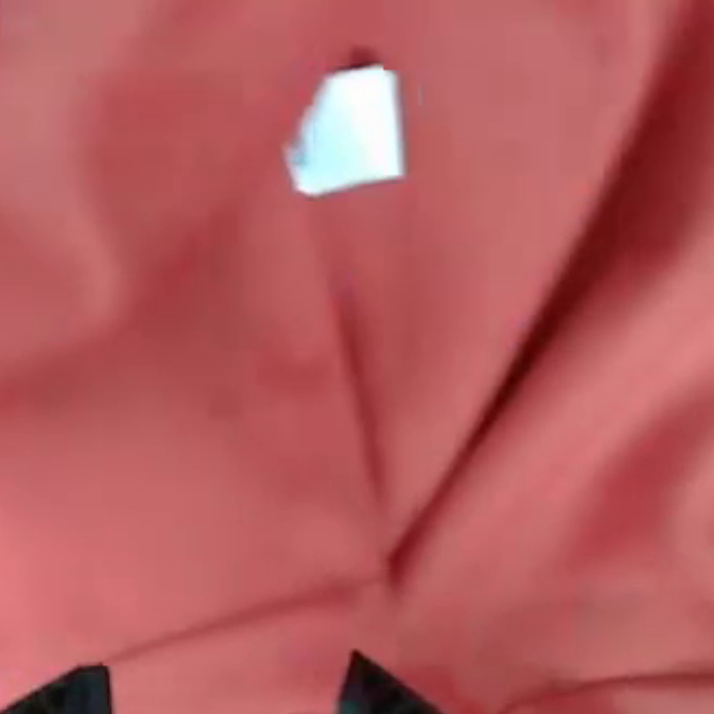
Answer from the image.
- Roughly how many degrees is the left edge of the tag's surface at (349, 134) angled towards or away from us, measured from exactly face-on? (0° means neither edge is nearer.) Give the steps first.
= Normal (right, down, forward): [0.16, 0.30, -0.94]
Result: 8° towards
